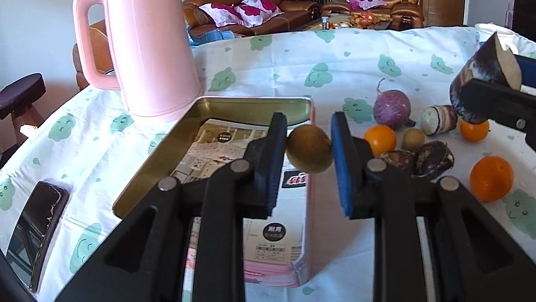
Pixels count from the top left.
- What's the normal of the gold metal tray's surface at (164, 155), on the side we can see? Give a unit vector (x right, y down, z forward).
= [0.98, 0.11, -0.15]
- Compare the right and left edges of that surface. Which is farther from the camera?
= Right.
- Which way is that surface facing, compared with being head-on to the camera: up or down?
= Down.
